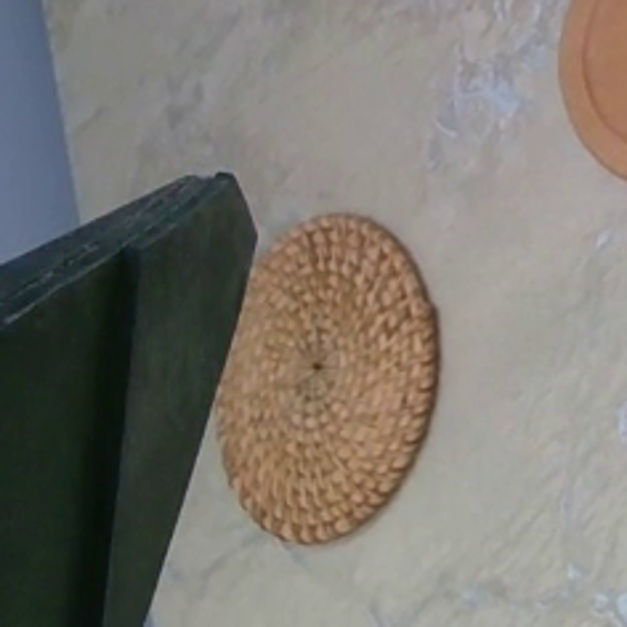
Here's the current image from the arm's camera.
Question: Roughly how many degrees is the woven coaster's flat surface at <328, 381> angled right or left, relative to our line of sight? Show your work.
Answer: Normal (right, down, forward): x=-0.76, y=-0.09, z=-0.65
Result: 49 degrees left

